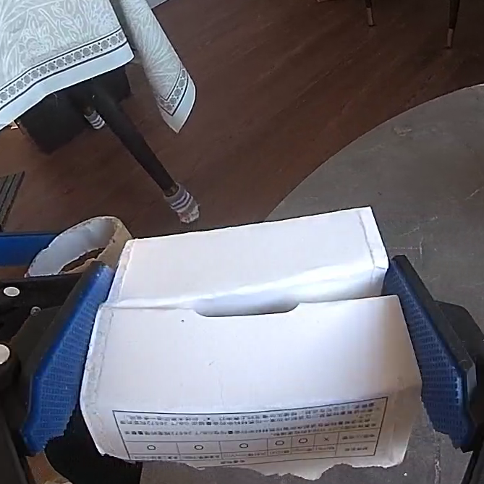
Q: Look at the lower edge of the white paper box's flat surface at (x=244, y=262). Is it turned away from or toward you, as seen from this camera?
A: Toward me.
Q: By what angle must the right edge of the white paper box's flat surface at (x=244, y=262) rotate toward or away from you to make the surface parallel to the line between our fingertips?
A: Turn it away from me by 8°.
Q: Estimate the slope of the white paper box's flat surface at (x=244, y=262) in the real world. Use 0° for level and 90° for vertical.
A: 10°.
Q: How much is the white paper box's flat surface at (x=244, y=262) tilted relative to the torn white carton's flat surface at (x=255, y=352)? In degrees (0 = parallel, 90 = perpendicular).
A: 5°.
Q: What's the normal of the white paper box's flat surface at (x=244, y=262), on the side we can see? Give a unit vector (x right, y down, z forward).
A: x=-0.14, y=-0.70, z=-0.70
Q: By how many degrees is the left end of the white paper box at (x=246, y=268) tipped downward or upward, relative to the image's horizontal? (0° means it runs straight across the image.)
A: Downward by 7°.
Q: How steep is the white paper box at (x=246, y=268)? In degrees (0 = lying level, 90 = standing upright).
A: 6°.
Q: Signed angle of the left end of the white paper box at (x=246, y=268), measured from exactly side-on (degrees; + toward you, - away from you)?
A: -3
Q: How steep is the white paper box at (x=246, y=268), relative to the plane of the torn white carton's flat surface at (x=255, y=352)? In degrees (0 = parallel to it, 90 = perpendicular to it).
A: 2°.
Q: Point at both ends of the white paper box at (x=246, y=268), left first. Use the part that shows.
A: (x=106, y=281) and (x=386, y=248)
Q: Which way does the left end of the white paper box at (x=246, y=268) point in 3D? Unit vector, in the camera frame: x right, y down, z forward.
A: x=-0.99, y=0.12, z=0.06
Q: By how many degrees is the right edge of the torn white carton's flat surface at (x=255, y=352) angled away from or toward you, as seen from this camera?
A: Toward me by 4°.
